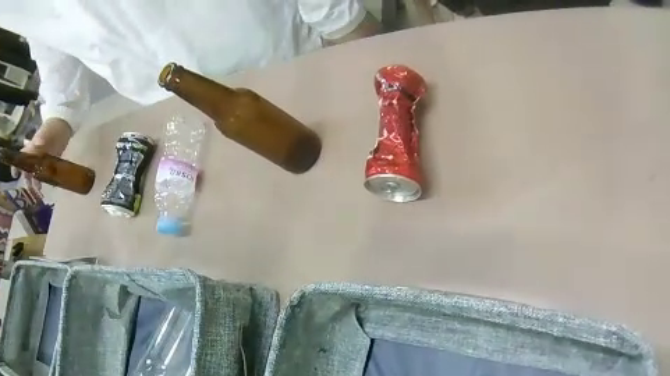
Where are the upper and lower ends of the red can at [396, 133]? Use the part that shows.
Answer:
[399, 65] and [392, 201]
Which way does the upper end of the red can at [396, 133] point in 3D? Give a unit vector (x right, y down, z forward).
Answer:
[0.11, -0.92, 0.37]
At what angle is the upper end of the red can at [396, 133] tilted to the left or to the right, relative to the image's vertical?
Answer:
Right by 3 degrees
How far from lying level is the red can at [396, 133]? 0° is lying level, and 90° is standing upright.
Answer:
1 degree
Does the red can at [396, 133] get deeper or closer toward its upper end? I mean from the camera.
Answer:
Deeper
